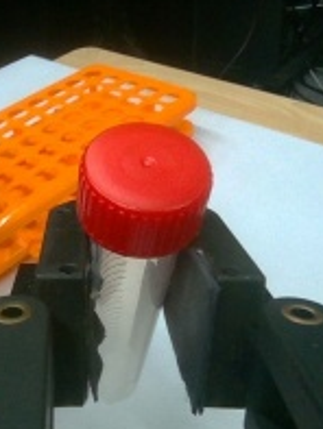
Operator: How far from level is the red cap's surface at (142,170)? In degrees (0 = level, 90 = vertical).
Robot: 15°
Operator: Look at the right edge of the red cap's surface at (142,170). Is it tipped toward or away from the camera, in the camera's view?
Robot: away from the camera
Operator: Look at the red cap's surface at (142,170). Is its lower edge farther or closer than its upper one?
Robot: closer
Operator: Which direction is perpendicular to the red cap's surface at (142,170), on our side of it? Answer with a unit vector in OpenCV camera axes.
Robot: [0.18, -0.62, -0.77]
